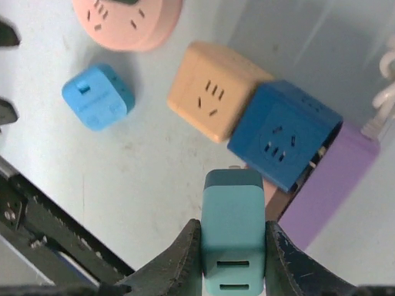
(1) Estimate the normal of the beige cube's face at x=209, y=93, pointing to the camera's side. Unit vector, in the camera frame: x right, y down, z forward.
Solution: (-0.51, 0.18, -0.84)
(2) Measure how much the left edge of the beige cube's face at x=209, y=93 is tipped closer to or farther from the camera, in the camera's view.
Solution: 29° farther from the camera
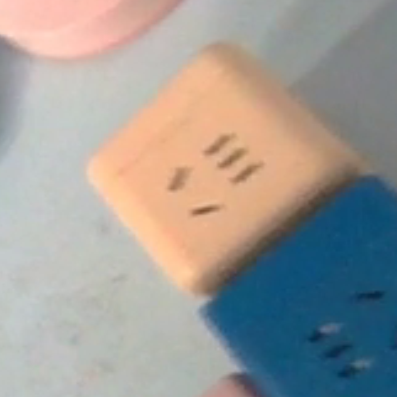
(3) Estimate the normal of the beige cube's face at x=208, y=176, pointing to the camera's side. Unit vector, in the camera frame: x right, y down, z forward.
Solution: (-0.38, -0.25, -0.89)
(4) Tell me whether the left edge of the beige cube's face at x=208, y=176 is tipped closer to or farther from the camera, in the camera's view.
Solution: Farther from the camera
